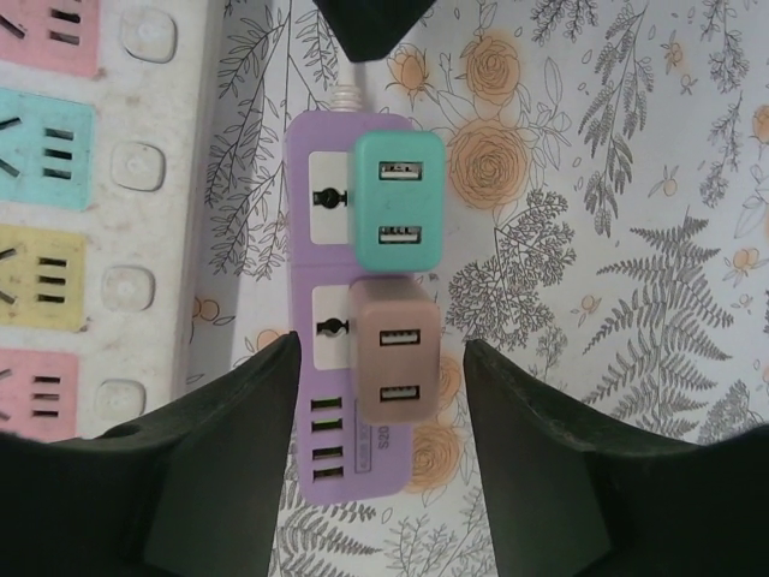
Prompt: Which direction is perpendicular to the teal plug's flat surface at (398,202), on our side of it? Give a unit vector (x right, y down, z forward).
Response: x=0.16, y=0.20, z=-0.97

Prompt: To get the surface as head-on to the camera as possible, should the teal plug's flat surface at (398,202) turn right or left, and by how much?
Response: turn it left by 11°

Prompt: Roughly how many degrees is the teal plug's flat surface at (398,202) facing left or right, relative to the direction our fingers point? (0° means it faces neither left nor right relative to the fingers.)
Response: right by 13°

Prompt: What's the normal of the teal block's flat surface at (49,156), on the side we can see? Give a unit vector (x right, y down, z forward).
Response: x=0.24, y=0.20, z=-0.95

